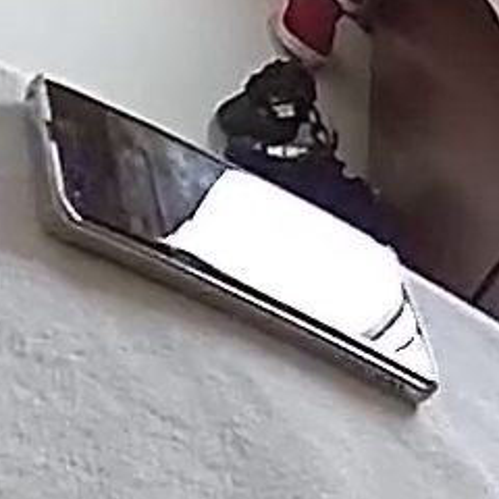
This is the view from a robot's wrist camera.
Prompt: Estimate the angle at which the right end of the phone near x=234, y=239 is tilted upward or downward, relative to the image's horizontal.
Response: 27 degrees downward

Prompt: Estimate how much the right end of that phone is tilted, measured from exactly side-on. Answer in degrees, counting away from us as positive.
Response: 29

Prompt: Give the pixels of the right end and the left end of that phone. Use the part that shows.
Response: x=450, y=356 and x=10, y=135

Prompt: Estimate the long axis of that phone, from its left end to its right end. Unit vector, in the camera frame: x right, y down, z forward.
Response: x=0.79, y=0.36, z=0.49

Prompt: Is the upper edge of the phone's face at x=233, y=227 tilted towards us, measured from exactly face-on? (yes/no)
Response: no

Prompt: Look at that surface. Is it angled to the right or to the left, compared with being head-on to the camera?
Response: to the right

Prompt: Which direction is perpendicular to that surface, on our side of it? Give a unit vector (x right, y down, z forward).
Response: x=0.59, y=-0.66, z=-0.47

